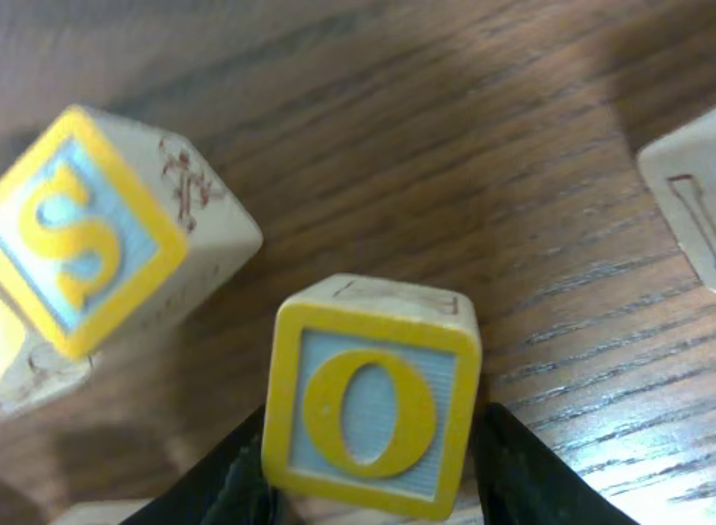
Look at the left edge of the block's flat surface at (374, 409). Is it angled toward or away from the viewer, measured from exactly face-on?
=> Away
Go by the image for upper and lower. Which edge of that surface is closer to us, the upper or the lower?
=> The upper edge
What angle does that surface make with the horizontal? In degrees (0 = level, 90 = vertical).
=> 0°
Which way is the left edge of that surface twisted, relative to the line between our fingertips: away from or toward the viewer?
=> Away
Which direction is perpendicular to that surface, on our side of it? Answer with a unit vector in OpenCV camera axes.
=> [-0.19, 0.09, -0.98]
